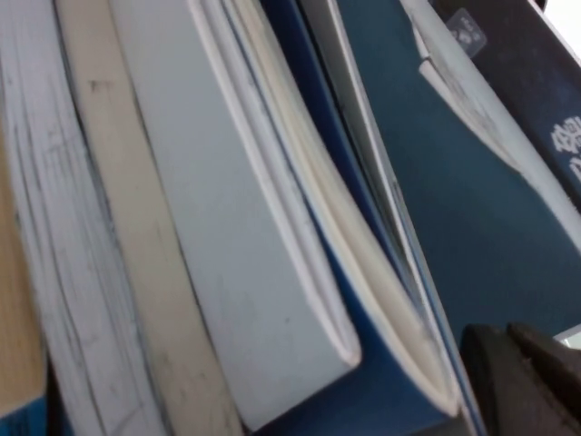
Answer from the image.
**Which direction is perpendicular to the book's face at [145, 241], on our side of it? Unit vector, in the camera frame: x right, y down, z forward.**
x=0.41, y=-0.51, z=-0.76

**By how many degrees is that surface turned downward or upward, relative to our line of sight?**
29° up

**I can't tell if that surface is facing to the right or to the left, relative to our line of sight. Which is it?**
right

